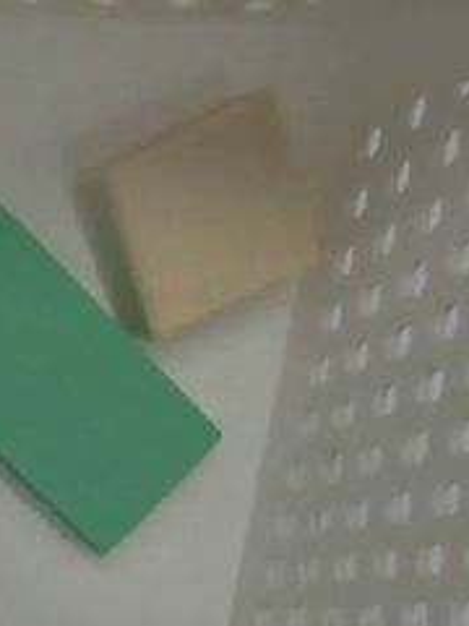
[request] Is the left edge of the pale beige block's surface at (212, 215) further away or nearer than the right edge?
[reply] Nearer.
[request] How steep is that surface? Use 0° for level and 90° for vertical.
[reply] 16 degrees.
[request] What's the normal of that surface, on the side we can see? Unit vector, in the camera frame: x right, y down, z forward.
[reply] [0.47, -0.02, -0.88]
